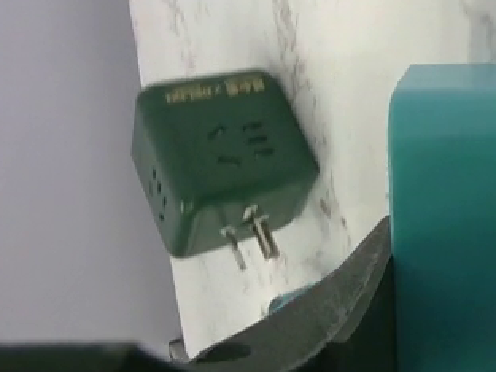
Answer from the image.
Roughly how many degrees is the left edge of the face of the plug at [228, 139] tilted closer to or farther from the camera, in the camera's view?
closer by 9 degrees

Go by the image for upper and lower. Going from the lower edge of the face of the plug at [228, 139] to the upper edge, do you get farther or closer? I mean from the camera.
farther

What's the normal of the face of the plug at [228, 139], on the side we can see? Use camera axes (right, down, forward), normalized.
(0.16, -0.42, -0.90)

